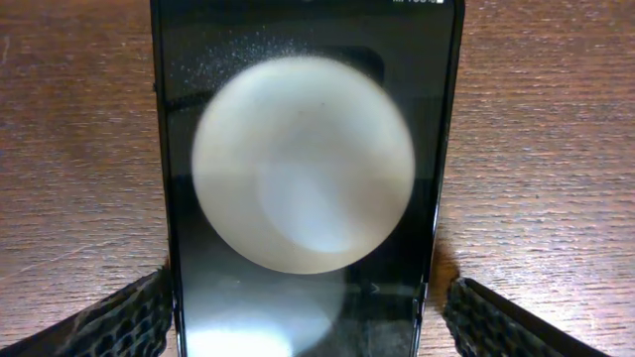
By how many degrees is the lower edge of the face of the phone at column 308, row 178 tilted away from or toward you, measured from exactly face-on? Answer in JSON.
{"direction": "away", "degrees": 13}

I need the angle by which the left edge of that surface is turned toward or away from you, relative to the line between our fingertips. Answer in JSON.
{"direction": "toward", "degrees": 1}

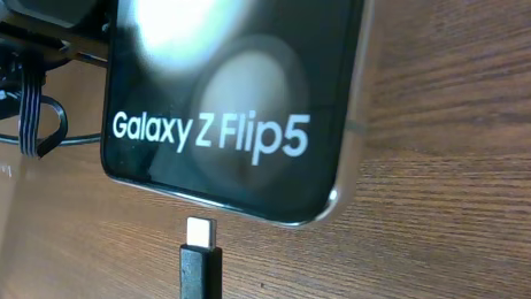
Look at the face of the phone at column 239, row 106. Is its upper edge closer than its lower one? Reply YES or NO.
NO

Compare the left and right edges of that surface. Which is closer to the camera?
right

